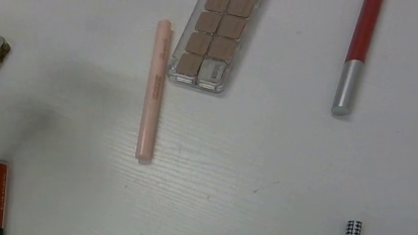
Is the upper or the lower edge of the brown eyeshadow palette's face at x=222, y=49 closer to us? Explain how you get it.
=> Normal (right, down, forward): (-0.05, -0.46, -0.89)
Result: Lower
